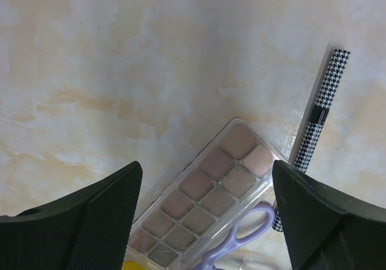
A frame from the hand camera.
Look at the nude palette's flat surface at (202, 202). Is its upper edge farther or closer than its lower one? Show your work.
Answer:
Normal (right, down, forward): [-0.03, 0.29, -0.96]
Result: Closer
